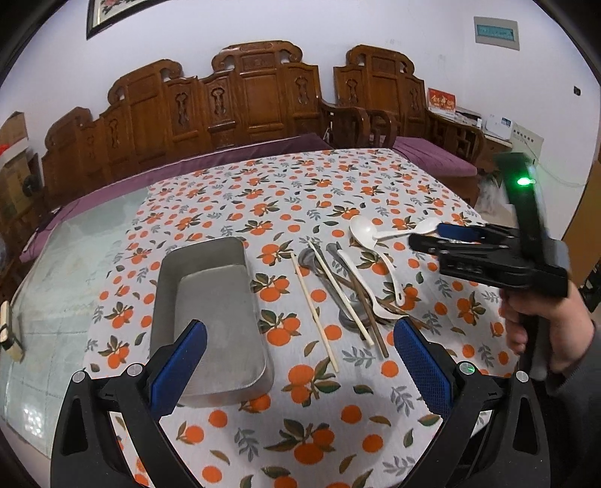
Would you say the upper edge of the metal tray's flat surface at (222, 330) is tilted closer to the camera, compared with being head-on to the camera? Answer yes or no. No
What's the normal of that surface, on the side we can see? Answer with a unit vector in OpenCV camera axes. x=-0.02, y=-0.75, z=-0.67
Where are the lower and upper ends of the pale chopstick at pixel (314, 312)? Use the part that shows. (338, 372) and (290, 252)
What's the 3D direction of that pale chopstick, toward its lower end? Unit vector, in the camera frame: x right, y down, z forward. x=0.28, y=0.62, z=-0.73
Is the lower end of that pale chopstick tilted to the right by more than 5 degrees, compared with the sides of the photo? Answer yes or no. Yes
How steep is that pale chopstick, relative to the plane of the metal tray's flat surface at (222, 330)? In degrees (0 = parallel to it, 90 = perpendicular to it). 1 degree
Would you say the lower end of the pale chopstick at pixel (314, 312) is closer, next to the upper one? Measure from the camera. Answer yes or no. Yes
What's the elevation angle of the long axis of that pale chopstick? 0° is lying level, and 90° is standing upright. 0 degrees
